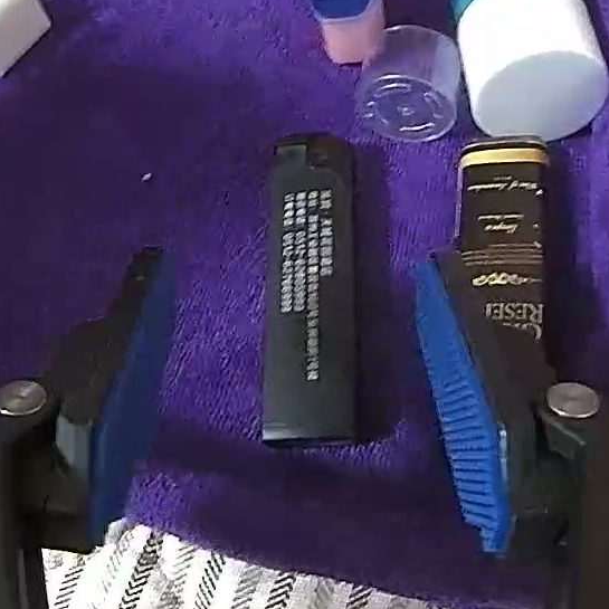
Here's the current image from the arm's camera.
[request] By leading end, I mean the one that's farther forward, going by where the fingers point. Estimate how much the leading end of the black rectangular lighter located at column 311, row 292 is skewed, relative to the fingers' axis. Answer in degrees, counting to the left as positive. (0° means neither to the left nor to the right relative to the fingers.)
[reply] -3
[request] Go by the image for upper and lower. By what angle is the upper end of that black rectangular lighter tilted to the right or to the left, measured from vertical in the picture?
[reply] to the right by 2 degrees
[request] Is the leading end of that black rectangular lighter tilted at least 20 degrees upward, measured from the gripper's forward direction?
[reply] yes
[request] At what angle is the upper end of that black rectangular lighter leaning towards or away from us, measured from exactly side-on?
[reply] away from us by 26 degrees
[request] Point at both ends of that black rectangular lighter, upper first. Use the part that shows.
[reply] column 317, row 135 and column 305, row 448
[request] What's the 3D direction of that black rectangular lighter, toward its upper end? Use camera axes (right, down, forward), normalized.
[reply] (0.04, -0.92, 0.39)
